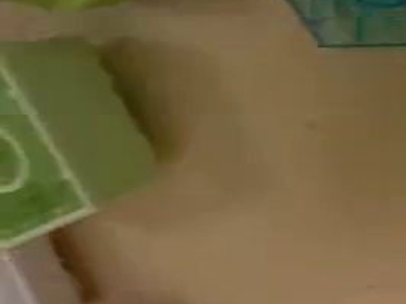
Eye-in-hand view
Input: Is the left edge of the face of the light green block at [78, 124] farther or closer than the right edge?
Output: closer
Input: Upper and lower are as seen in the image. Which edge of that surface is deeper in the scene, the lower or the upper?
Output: upper
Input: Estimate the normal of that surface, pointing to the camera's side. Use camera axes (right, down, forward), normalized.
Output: x=0.72, y=-0.33, z=-0.62
